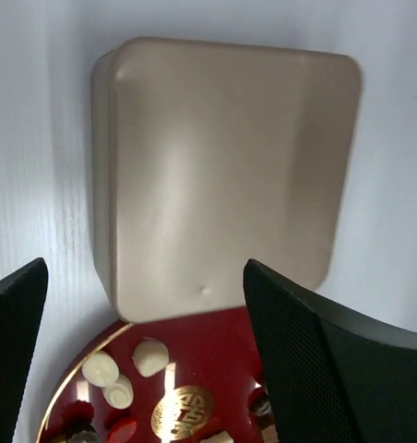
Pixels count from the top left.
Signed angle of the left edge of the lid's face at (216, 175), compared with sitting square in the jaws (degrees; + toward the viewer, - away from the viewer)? 17
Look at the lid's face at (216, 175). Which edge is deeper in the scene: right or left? the right edge
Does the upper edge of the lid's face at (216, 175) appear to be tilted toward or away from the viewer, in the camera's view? toward the viewer
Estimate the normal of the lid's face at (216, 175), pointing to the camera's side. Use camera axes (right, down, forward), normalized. [0.44, 0.29, -0.85]
